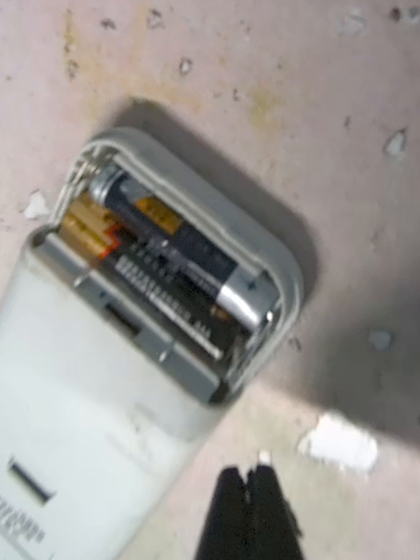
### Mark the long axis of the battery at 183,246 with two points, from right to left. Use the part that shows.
270,318 and 96,174

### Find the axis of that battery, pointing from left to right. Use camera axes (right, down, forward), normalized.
(0.78, 0.61, -0.14)

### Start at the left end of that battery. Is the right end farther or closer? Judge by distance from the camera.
Closer

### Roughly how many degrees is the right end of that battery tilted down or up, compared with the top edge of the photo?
40° down

